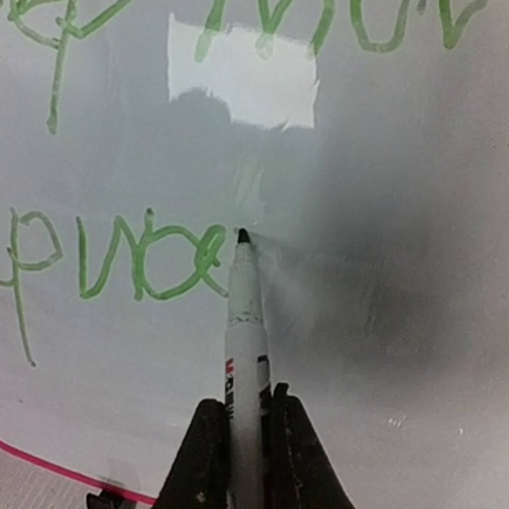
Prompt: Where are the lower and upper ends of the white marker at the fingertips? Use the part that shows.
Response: x=246, y=508 and x=245, y=229

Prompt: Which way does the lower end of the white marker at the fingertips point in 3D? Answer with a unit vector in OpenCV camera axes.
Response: (0.02, 0.61, -0.79)

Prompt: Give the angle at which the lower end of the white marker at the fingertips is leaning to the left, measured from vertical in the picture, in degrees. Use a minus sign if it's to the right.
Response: 0

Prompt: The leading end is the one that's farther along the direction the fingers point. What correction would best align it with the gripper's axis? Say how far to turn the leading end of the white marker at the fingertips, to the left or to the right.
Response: 0°

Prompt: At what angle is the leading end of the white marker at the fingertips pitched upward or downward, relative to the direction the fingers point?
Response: 2° up

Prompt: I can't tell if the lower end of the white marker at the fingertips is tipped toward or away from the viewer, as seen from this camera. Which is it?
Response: toward

